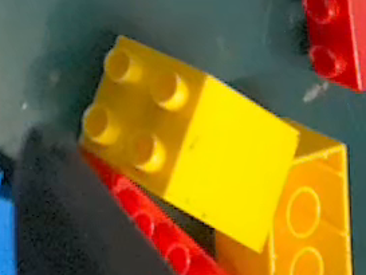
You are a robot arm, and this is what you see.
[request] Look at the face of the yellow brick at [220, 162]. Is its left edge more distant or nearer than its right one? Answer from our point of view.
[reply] Nearer.
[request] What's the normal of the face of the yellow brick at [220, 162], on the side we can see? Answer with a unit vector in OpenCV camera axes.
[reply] x=0.69, y=0.34, z=-0.64
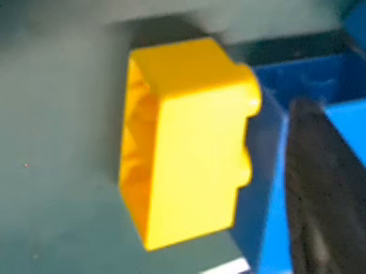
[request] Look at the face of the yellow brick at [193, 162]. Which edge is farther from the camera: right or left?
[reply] The right edge.
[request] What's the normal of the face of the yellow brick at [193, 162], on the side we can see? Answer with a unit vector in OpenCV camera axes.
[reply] x=0.40, y=0.65, z=-0.64
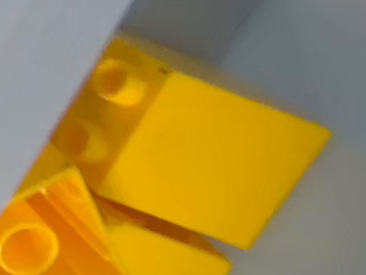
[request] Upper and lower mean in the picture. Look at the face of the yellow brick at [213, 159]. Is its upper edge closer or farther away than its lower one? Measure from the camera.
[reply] Closer.
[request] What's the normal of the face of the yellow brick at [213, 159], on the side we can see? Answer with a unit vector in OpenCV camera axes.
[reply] x=0.59, y=0.45, z=-0.67
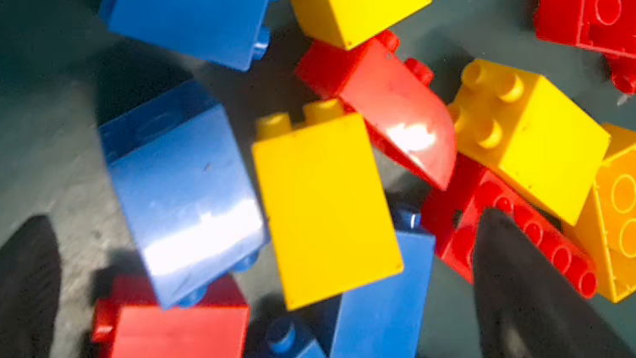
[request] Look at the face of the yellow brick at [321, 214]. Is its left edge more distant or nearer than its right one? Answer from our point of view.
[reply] Nearer.
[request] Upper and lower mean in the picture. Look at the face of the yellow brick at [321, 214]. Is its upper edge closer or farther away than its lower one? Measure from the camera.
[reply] Closer.
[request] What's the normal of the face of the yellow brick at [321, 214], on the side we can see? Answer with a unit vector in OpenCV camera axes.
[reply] x=0.22, y=0.27, z=-0.94
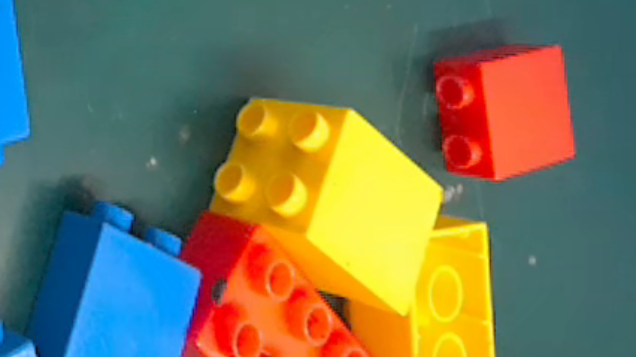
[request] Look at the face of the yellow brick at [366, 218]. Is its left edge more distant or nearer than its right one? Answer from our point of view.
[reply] Nearer.
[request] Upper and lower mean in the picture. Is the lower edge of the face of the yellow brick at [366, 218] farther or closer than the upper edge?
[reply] Farther.
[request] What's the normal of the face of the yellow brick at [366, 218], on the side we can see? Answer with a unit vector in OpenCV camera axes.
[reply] x=0.73, y=0.15, z=-0.66
